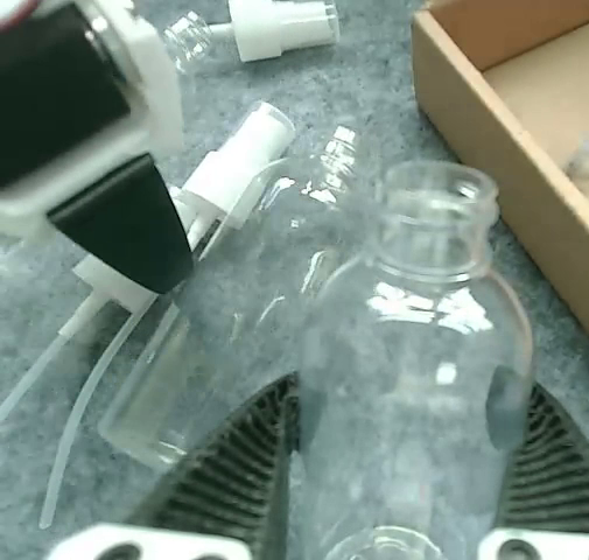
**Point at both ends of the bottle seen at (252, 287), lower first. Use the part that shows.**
(140, 461) and (352, 130)

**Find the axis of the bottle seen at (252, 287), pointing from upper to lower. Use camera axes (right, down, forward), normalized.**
x=-0.50, y=0.83, z=-0.23

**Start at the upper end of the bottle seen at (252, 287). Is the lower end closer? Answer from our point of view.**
Yes

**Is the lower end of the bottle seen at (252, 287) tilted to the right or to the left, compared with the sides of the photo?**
Left

